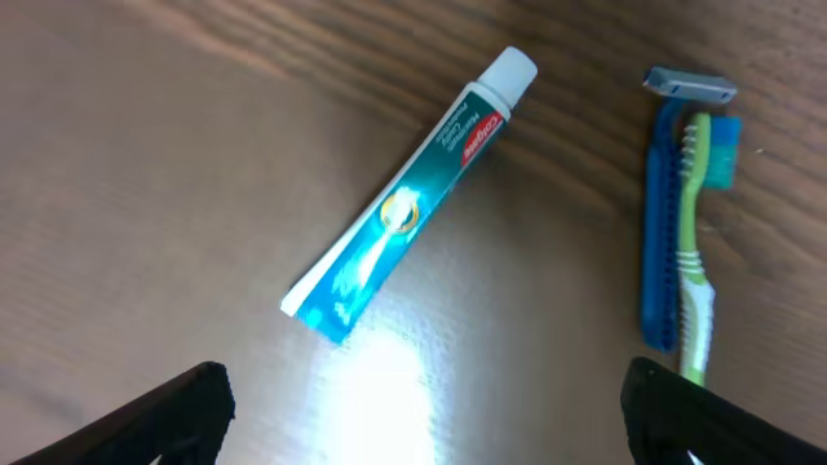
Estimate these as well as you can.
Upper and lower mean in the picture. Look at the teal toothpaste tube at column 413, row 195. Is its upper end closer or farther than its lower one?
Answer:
closer
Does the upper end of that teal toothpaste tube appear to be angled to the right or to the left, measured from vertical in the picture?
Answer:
to the right
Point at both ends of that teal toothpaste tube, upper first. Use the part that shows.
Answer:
column 526, row 56 and column 305, row 328
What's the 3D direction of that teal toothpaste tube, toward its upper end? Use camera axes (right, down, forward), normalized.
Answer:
x=0.62, y=-0.75, z=-0.22
